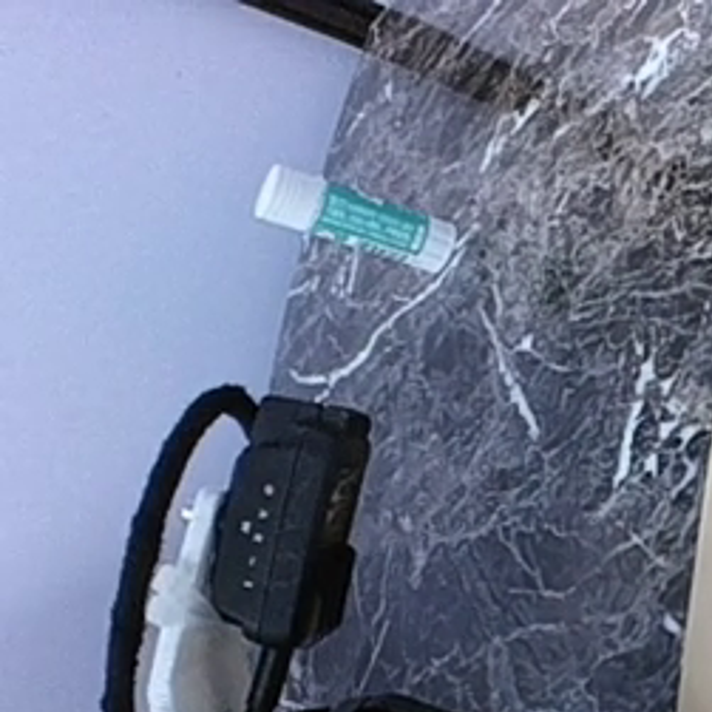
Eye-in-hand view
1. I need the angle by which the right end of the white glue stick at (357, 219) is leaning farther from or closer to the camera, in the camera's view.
16 deg farther from the camera.
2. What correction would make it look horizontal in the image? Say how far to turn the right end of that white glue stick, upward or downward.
Turn it 18 deg upward.
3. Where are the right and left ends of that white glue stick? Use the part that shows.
(453, 250) and (260, 189)
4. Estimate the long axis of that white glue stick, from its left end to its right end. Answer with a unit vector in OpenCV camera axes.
(0.92, 0.25, 0.31)
